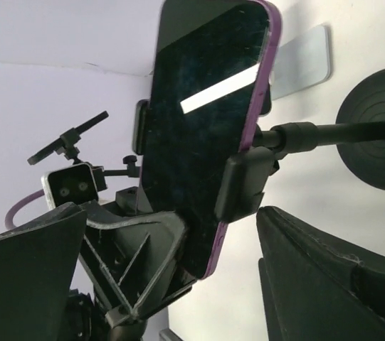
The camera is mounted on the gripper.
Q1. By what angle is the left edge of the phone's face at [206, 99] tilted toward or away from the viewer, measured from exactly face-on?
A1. 45 degrees away

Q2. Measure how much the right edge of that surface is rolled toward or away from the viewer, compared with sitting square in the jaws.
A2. 51 degrees toward

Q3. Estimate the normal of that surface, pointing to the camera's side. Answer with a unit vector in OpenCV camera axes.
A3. x=-0.73, y=0.11, z=-0.67

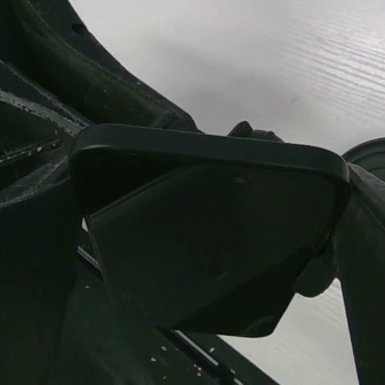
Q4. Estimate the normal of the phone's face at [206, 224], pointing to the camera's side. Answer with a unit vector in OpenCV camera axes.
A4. x=-0.10, y=0.69, z=-0.72

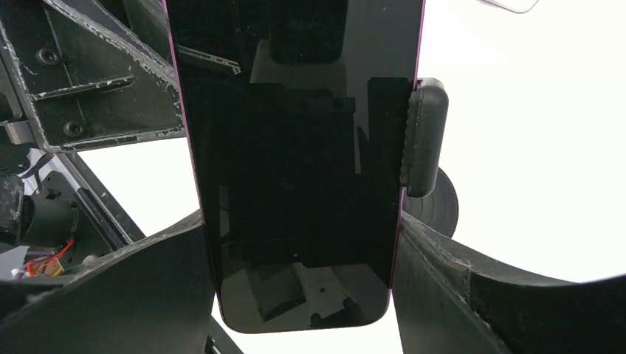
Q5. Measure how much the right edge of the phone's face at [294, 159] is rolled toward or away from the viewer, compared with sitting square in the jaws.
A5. 3 degrees away

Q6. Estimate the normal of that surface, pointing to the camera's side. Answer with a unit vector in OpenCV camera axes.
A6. x=0.06, y=0.40, z=-0.91

